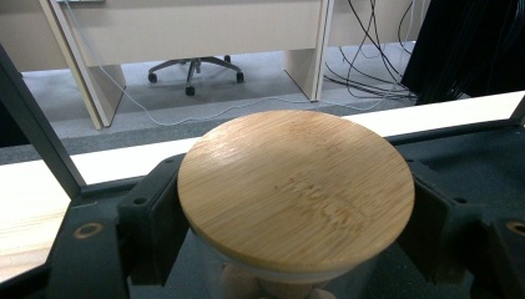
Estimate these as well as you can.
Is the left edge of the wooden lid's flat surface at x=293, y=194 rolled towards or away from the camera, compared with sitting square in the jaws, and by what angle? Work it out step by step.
Normal (right, down, forward): [-0.03, -0.80, -0.60]
Line between the fingertips: [1.00, 0.00, -0.01]
Result: 2 deg away
